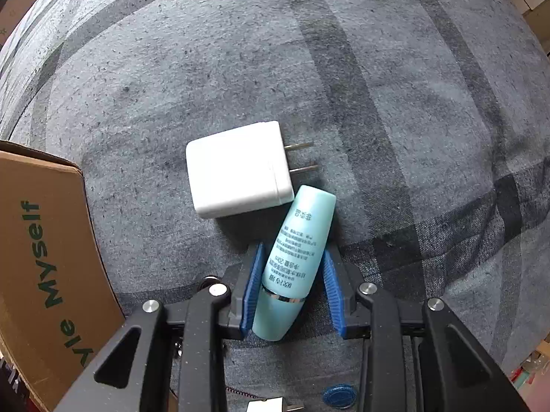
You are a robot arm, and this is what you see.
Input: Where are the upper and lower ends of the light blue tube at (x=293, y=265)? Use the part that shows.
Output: (x=315, y=188) and (x=269, y=341)
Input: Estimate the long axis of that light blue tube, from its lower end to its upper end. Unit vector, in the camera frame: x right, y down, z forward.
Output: (0.27, -0.96, -0.04)
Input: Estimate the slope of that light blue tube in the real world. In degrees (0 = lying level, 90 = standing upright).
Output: 2 deg
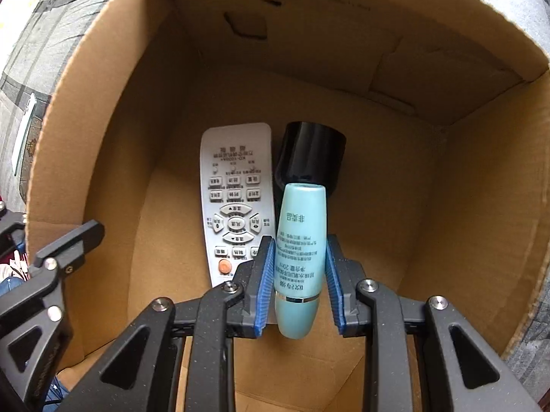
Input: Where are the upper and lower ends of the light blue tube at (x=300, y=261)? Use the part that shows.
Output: (x=306, y=183) and (x=294, y=338)
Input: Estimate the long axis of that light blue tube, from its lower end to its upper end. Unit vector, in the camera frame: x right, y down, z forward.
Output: (0.07, -0.99, -0.08)
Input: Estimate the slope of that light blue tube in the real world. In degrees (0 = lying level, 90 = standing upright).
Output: 1 deg
